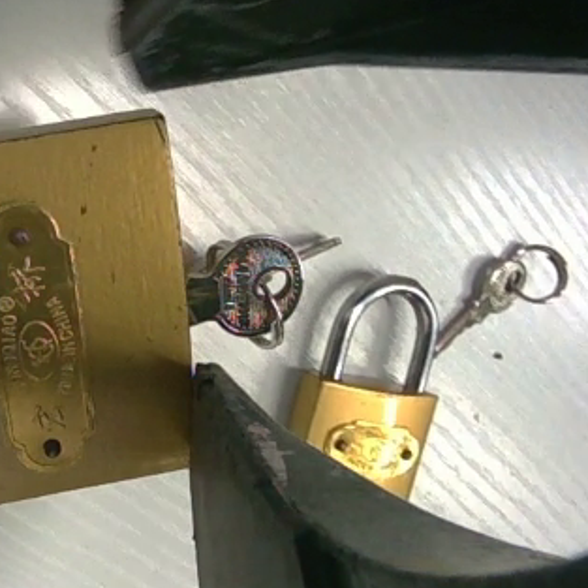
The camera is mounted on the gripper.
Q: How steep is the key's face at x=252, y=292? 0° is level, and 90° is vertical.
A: 15 degrees.
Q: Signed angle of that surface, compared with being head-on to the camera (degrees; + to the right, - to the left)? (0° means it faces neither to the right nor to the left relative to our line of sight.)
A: 23
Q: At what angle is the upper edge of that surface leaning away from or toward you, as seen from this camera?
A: 23 degrees toward me.
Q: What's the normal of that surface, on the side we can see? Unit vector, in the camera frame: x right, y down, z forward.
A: x=0.40, y=0.36, z=-0.84
